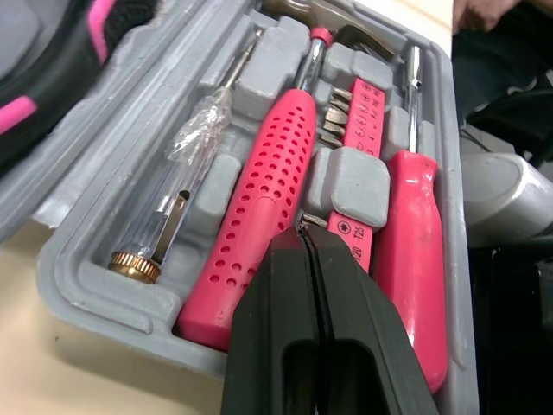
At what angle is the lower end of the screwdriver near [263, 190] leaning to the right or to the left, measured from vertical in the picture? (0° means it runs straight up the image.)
to the left by 23 degrees

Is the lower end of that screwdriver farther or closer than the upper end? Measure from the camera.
closer

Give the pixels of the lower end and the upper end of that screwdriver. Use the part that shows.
[198, 343] and [330, 31]

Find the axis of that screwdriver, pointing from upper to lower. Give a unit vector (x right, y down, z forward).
[-0.29, 0.76, -0.58]

